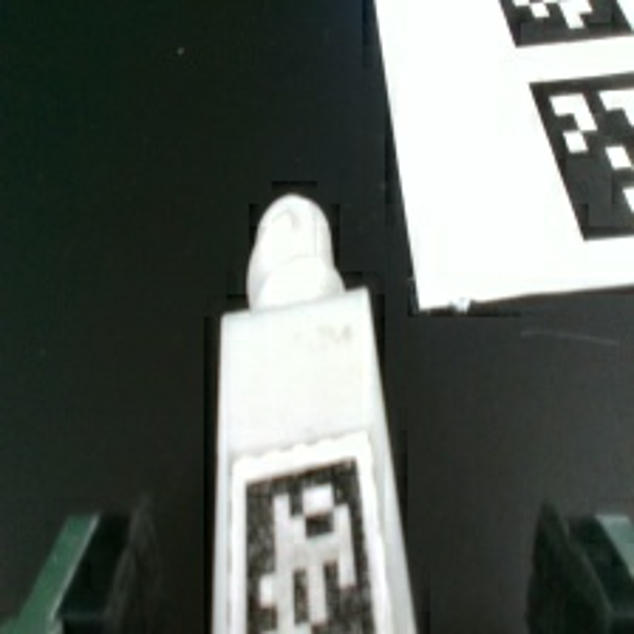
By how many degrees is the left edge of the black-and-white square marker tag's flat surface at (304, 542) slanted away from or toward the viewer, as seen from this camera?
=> 6 deg away from the viewer
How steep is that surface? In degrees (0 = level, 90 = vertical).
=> 1 deg
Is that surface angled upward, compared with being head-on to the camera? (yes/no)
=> Yes
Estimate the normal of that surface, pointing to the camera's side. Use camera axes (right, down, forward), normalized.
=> [-0.06, -0.66, -0.74]
